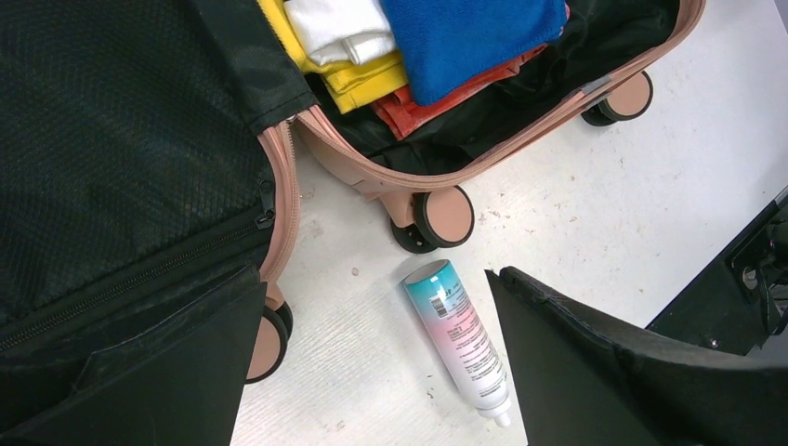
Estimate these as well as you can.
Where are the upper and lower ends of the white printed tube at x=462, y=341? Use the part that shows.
x=426, y=264 and x=503, y=427
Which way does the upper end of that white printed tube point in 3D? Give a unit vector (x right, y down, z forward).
x=-0.43, y=-0.90, z=-0.10
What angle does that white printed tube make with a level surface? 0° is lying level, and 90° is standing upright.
1°
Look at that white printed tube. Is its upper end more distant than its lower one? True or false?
false
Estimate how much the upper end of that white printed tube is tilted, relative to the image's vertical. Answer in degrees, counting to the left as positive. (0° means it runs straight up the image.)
25
